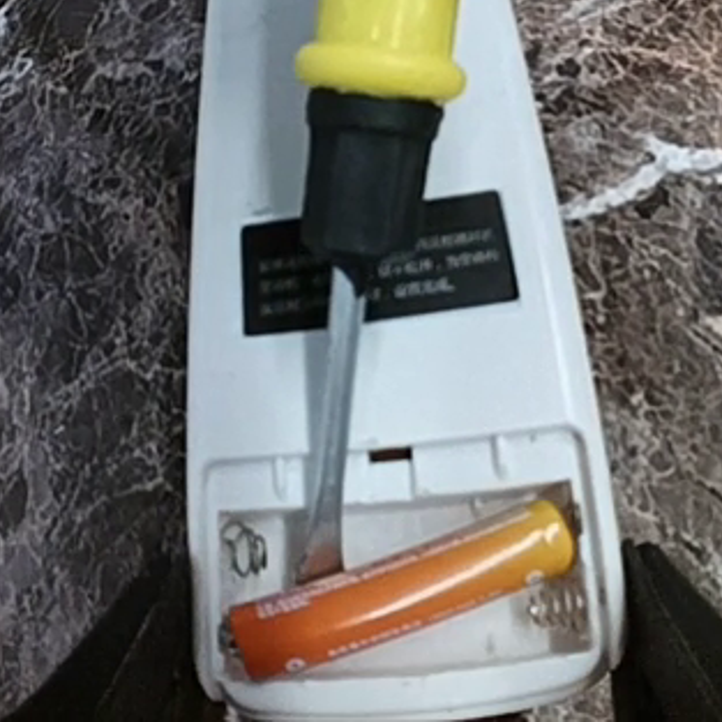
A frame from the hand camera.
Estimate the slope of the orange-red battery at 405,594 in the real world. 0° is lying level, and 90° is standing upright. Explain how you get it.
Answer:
Ends: right 569,525; left 236,652
Axis, left to right (right, down, forward): [0.93, -0.35, 0.05]
Up: [-0.24, -0.25, -0.94]
Result: 11°
